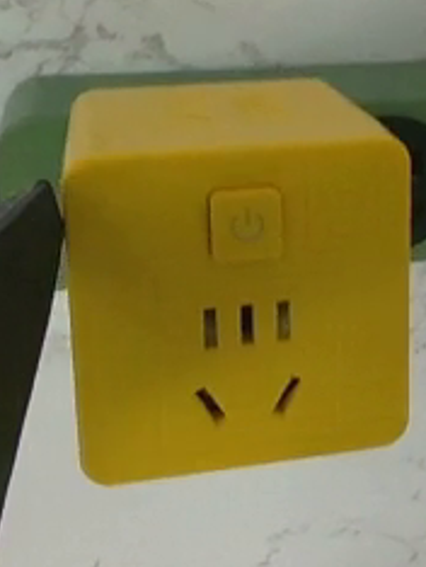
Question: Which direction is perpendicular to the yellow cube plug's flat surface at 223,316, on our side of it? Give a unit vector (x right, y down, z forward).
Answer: [0.10, 0.38, -0.92]

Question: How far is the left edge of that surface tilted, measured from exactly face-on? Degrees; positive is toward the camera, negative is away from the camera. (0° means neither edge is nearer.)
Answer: 7

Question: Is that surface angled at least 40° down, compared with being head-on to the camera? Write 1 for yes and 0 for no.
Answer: 0

